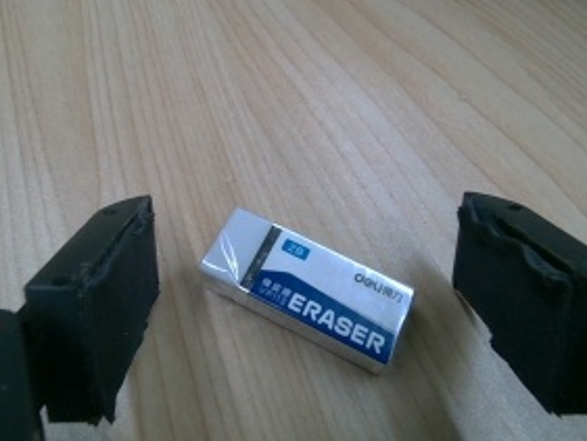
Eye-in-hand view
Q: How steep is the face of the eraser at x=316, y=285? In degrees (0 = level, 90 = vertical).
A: 3°.
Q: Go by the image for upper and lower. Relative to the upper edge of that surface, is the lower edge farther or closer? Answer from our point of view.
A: Closer.
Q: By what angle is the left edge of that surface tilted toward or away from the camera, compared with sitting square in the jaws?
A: 0°.
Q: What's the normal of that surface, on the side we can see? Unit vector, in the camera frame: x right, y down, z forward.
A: (0.05, -0.41, -0.91)
